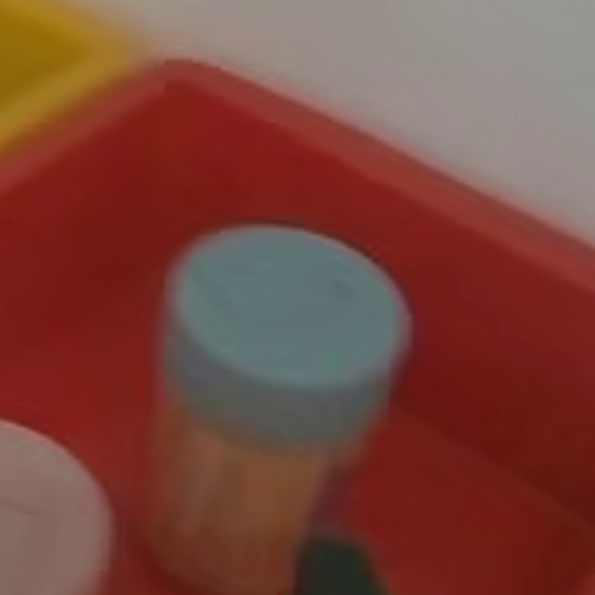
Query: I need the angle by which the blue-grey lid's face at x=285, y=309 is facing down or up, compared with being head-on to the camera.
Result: 40° up.
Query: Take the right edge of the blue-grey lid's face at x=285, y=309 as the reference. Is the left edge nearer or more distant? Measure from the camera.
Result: Nearer.
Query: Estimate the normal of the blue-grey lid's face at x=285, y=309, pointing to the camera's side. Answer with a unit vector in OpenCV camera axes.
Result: (0.19, -0.64, -0.75)
